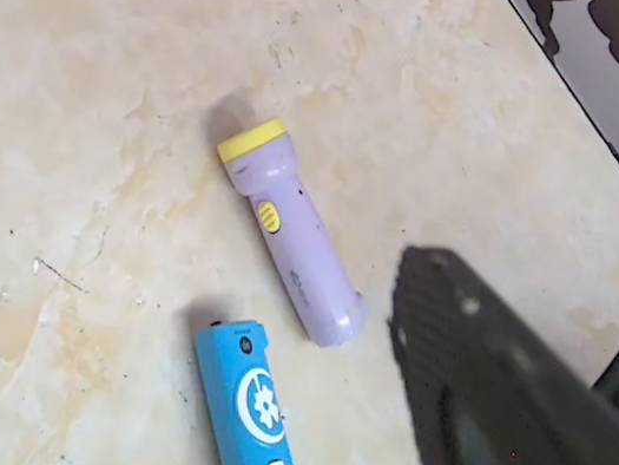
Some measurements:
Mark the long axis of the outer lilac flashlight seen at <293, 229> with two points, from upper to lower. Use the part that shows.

<245, 130> and <347, 340>

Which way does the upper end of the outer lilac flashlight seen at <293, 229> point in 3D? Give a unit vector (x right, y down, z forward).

x=-0.45, y=-0.88, z=-0.15

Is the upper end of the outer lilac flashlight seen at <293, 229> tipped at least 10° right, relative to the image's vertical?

no

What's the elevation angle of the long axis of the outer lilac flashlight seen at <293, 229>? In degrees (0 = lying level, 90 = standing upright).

3°

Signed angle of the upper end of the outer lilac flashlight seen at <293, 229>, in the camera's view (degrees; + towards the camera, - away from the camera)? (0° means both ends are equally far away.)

8

